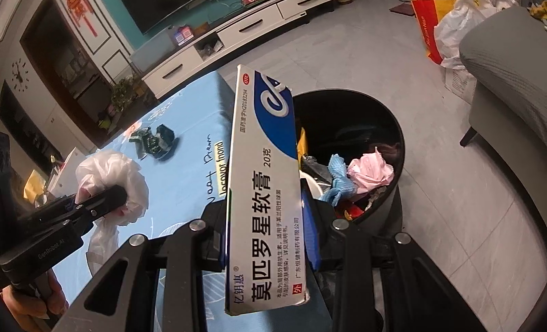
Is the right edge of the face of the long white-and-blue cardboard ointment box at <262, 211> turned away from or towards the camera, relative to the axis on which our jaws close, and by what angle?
35° away from the camera
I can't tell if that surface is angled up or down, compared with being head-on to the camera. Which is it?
Up
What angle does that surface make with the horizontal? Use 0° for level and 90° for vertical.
61°
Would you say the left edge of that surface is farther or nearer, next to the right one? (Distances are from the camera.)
Nearer
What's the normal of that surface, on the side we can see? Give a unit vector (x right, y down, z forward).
[0.59, -0.31, -0.75]
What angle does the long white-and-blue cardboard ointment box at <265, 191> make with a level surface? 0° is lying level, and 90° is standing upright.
16°
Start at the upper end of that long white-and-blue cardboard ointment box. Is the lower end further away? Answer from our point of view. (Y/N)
N
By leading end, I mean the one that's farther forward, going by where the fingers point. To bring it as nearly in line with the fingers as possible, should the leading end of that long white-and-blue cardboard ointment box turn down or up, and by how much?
Turn it 45° down
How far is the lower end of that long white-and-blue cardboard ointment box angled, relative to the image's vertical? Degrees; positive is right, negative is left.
2
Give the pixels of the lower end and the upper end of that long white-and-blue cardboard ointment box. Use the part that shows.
<271, 316> and <261, 64>
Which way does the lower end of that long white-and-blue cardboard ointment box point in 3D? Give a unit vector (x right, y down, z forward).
[0.05, 0.94, -0.35]
